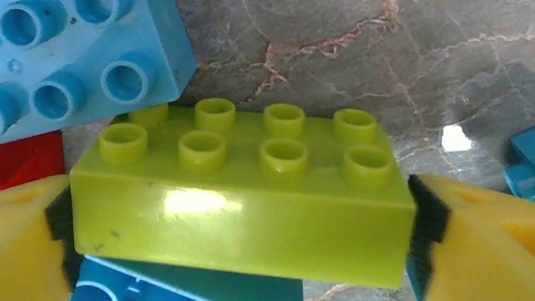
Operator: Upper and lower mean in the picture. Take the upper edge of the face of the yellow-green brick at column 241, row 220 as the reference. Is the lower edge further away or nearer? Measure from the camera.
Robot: further away
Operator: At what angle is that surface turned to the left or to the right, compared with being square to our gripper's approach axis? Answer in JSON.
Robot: {"direction": "left", "degrees": 5}
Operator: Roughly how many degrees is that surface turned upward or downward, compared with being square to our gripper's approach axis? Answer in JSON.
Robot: {"direction": "up", "degrees": 14}
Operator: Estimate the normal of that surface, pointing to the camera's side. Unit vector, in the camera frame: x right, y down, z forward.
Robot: x=-0.03, y=0.45, z=-0.89
